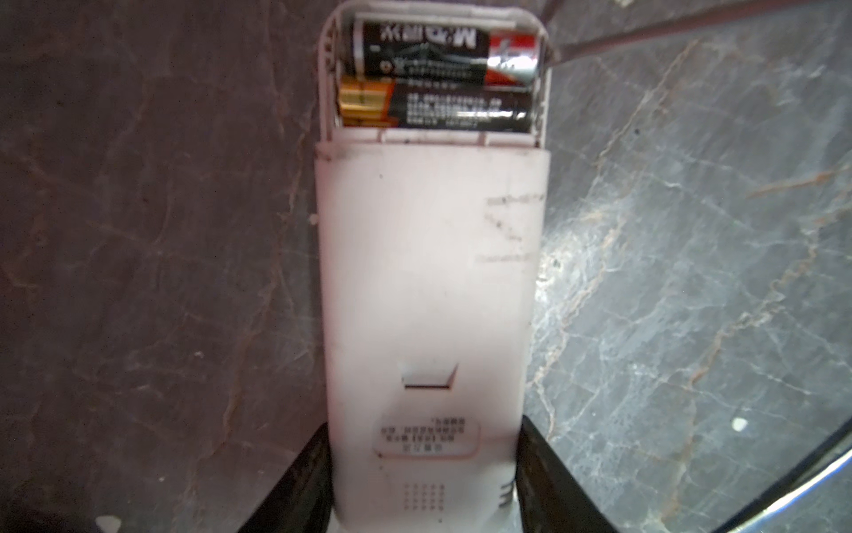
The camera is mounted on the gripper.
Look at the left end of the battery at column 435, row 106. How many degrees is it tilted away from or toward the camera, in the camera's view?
Toward by 4°
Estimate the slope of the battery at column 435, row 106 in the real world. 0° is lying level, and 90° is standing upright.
2°
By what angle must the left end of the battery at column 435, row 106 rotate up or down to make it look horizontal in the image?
Turn it down by 5°
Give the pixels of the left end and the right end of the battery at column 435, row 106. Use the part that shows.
column 338, row 97 and column 533, row 115
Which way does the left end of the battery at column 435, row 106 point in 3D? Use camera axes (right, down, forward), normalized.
x=-1.00, y=-0.06, z=-0.06
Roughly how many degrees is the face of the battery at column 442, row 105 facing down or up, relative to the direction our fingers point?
Up by 20°
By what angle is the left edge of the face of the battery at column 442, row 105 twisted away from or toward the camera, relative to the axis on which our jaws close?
Toward by 2°
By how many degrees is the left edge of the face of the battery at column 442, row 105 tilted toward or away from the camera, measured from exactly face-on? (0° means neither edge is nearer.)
Toward by 6°
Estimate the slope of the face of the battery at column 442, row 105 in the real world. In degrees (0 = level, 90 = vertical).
6°
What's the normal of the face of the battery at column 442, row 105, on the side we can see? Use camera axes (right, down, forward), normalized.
x=0.06, y=0.13, z=-0.99
